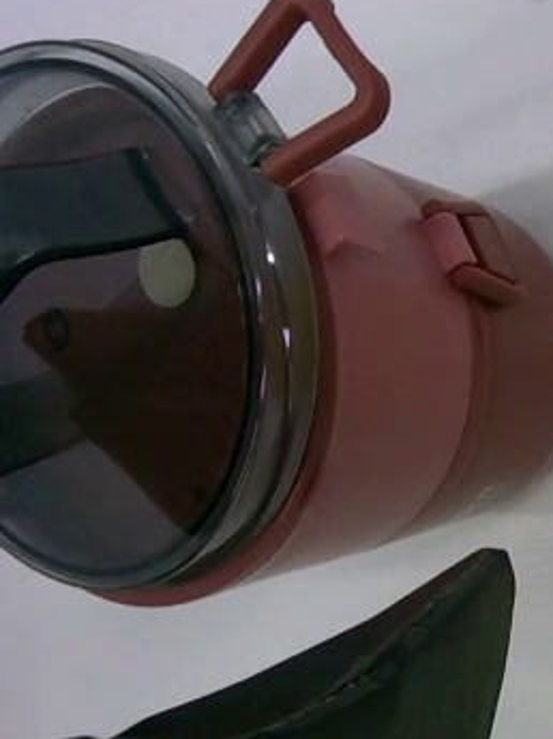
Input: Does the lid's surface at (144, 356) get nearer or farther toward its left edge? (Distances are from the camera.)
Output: farther
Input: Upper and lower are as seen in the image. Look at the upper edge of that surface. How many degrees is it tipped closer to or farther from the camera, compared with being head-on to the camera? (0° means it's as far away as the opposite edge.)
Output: closer to the camera by 3°
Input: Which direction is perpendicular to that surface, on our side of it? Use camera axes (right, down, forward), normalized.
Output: [-0.73, 0.04, -0.68]
